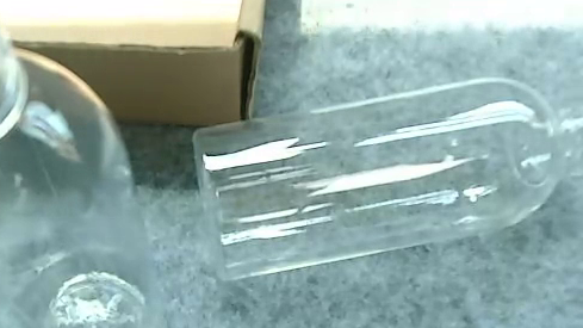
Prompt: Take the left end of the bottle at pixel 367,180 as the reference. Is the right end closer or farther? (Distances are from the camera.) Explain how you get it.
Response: Ends: right 564,134; left 204,219
Axis, left to right (right, down, forward): x=0.96, y=-0.21, z=0.20
Result: Farther.

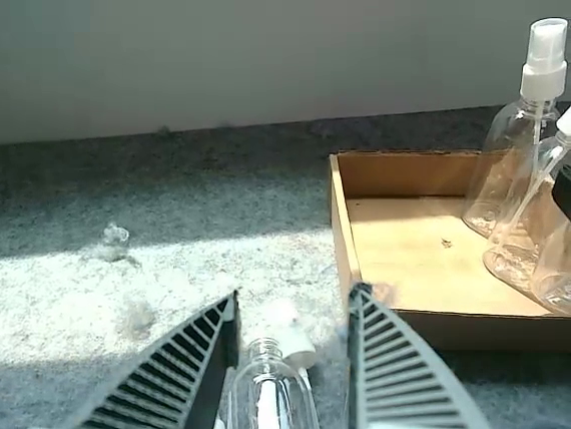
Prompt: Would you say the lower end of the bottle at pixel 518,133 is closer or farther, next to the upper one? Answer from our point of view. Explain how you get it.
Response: Ends: lower 470,231; upper 570,21
Axis, upper to lower (right, down, forward): x=-0.07, y=0.75, z=0.66
Result: Farther.

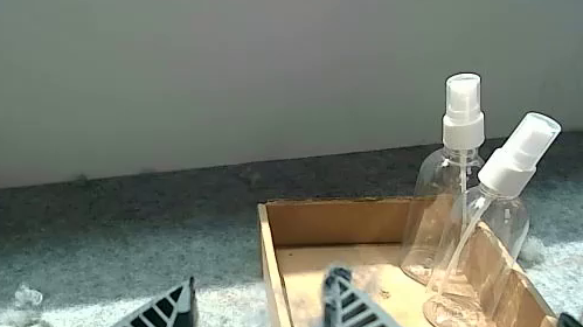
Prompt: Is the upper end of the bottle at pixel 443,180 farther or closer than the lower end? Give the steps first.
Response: Ends: upper 483,75; lower 405,277
Axis, lower to upper (right, down, forward): x=0.15, y=-0.86, z=-0.49
Result: Closer.

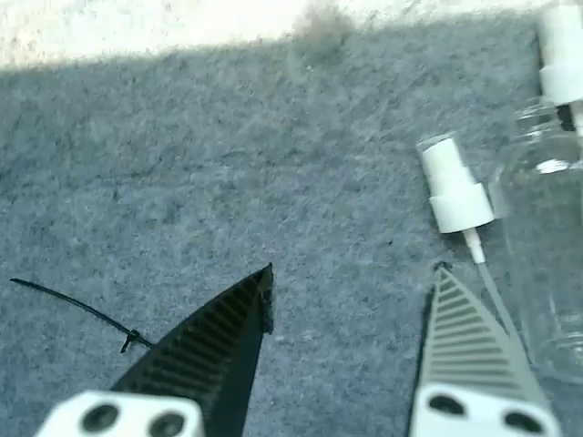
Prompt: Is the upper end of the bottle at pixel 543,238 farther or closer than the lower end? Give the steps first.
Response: Ends: upper 527,102; lower 557,380
Axis, lower to upper (right, down, forward): x=-0.21, y=-0.96, z=-0.17
Result: Closer.

